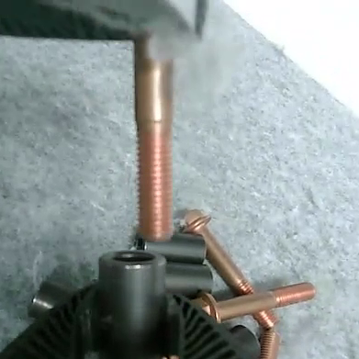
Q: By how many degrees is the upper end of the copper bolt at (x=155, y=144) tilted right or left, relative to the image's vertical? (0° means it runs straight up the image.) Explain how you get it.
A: Ends: upper (x=155, y=37); lower (x=155, y=241)
Result: 0 degrees
